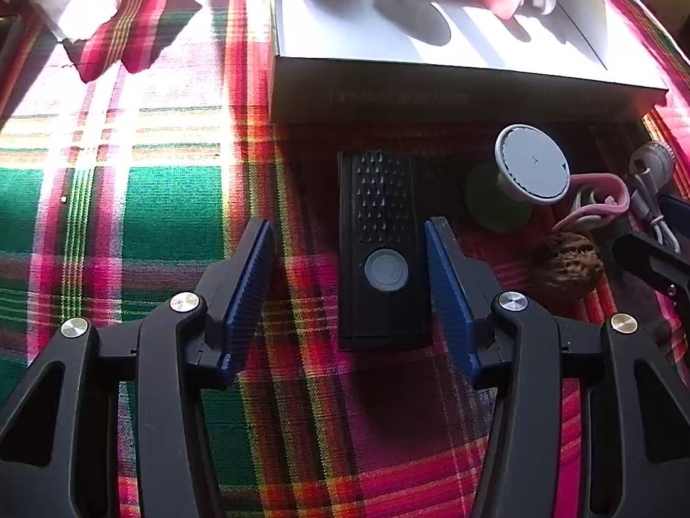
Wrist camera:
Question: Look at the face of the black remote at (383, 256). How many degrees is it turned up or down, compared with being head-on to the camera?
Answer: 17° up

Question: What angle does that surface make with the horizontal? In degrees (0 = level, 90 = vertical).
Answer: 8°

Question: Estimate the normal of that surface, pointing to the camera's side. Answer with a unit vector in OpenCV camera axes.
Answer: x=0.05, y=-0.28, z=-0.96

